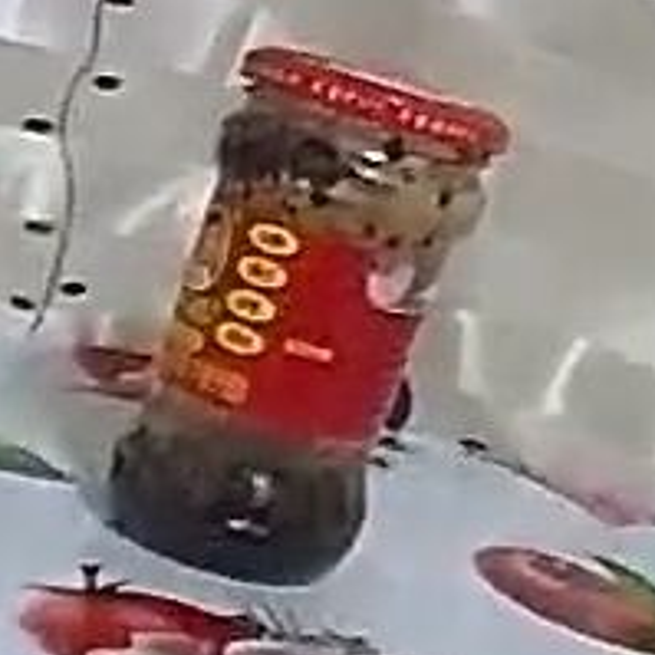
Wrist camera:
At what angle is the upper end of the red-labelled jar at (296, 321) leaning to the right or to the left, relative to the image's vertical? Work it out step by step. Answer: Ends: upper (376, 72); lower (219, 574)
Result: Right by 17 deg.
